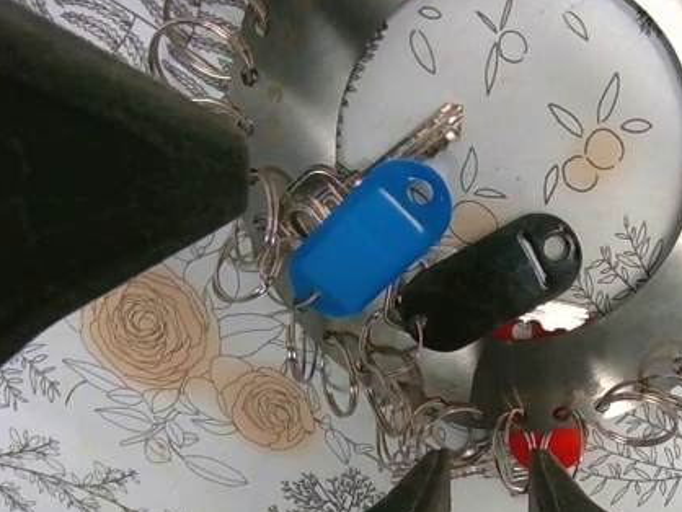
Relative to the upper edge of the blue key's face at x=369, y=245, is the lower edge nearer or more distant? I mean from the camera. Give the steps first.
Normal (right, down, forward): (-0.28, 0.29, -0.92)
Result: more distant
